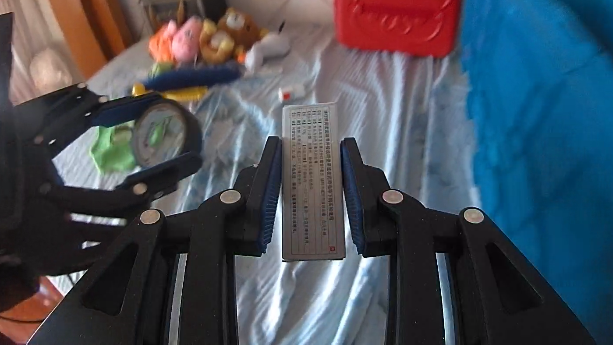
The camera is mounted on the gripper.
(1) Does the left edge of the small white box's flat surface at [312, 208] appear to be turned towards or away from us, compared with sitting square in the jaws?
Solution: away from us
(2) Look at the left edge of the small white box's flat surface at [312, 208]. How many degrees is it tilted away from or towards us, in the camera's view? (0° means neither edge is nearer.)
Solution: away from us by 15°
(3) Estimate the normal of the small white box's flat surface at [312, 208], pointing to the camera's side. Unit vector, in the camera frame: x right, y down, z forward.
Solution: (-0.27, -0.19, -0.94)
